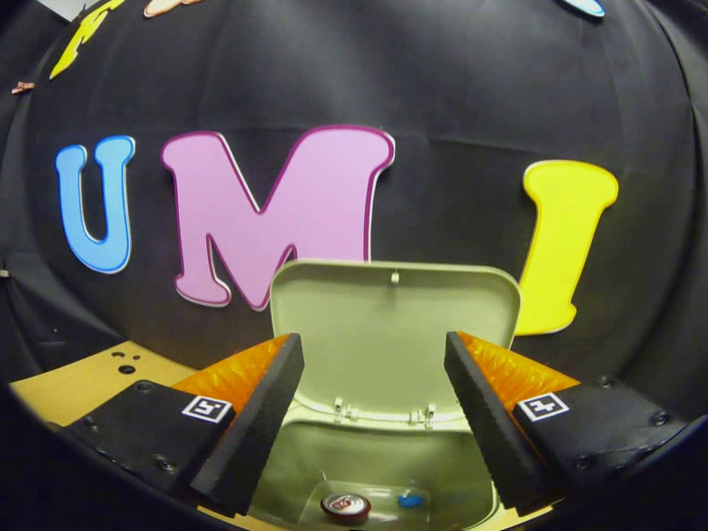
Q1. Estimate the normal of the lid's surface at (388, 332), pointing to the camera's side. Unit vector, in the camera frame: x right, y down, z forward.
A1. [-0.20, 0.26, -0.94]

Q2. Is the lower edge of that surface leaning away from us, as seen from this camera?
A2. Yes

